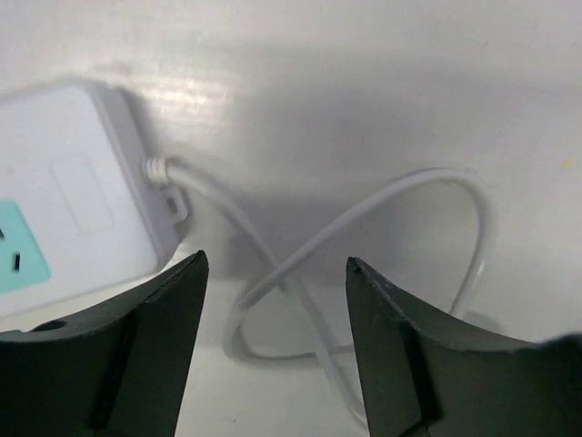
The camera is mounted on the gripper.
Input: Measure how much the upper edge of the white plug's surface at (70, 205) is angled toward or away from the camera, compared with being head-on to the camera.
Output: Toward by 13°
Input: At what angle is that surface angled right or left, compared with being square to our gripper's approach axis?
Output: Right by 7°
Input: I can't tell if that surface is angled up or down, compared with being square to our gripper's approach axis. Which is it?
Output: Up
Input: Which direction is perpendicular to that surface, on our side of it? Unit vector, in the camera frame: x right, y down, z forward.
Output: x=0.09, y=0.24, z=-0.97
